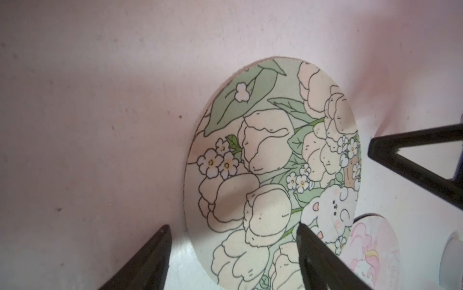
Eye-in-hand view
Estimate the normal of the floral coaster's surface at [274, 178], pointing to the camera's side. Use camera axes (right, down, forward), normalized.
[0.40, 0.09, -0.91]
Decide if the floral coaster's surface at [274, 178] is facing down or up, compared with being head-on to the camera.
Down.
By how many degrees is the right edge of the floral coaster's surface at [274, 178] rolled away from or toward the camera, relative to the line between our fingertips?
Away by 24 deg.
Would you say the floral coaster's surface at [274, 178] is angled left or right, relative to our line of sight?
Right.
